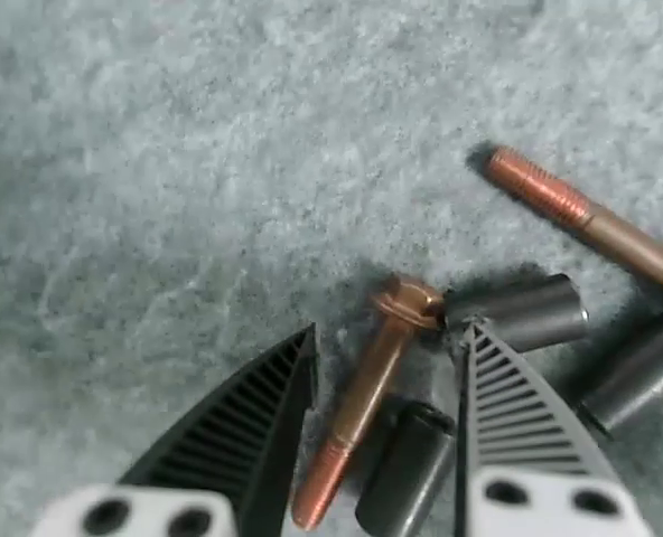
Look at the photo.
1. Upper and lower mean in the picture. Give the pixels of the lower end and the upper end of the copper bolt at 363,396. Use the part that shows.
300,527 and 418,280
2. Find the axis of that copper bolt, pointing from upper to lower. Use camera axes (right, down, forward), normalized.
(-0.41, 0.90, 0.13)
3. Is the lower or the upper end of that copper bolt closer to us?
Upper
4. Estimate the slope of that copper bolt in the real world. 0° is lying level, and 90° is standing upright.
1 deg
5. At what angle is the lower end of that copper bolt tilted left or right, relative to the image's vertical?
26 deg left
